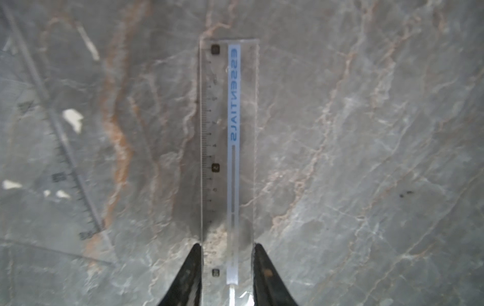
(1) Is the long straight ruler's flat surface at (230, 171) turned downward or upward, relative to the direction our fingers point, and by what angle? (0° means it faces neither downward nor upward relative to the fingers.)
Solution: up by 12°
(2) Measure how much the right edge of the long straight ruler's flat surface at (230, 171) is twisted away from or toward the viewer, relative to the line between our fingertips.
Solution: away by 4°
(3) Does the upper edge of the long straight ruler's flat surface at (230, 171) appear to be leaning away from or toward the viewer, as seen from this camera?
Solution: toward
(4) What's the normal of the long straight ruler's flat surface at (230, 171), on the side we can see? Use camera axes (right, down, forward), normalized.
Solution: x=0.12, y=0.24, z=-0.96
